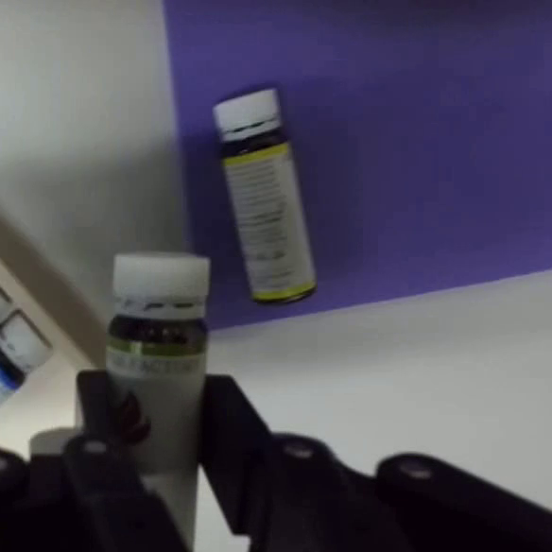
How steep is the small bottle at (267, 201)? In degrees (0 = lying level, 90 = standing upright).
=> 3°.
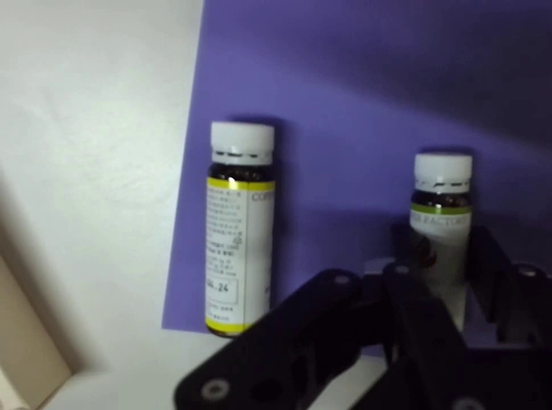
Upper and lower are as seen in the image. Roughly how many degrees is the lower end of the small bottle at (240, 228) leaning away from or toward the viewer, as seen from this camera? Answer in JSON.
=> {"direction": "away", "degrees": 13}
